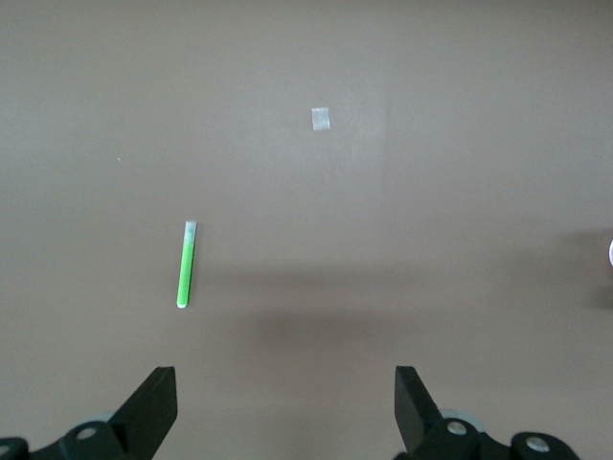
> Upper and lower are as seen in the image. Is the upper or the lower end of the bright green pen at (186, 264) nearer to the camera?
Upper.
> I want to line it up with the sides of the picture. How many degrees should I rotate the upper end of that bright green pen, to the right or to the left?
Turn it left by 6°.
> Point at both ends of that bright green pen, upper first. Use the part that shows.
(191, 221) and (181, 308)
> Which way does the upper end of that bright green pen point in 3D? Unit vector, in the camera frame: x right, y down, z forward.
[0.14, -0.99, -0.08]
